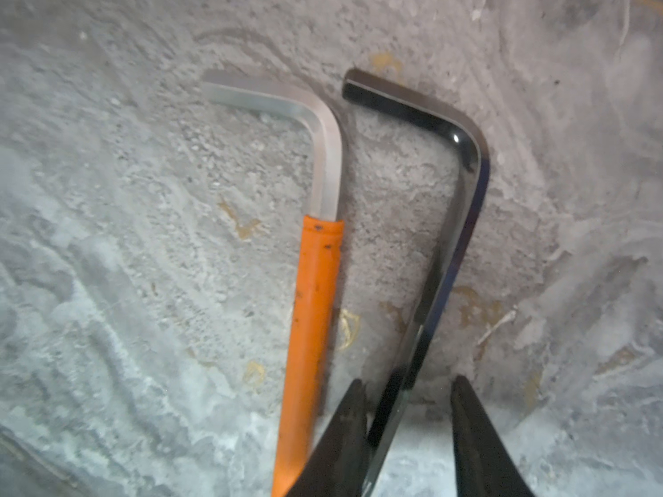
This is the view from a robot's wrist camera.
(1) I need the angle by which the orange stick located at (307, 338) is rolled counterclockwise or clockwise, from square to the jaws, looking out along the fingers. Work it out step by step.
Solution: Ends: upper (321, 217); lower (288, 496)
Axis, lower to upper (right, down, forward): x=0.12, y=-0.95, z=-0.28
Fingers: x=0.20, y=-0.51, z=0.84
Result: 10° clockwise
